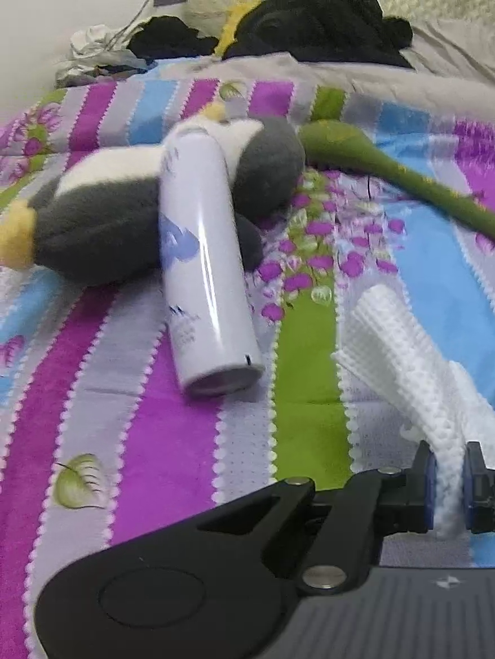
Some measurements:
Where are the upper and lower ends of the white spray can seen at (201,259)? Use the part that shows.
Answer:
(188,123) and (230,393)
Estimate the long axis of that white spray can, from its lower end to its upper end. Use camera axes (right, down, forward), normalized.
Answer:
(-0.24, -0.89, 0.38)
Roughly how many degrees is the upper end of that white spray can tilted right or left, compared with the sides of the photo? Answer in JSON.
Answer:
{"direction": "left", "degrees": 9}
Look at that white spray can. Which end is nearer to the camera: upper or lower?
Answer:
The lower end
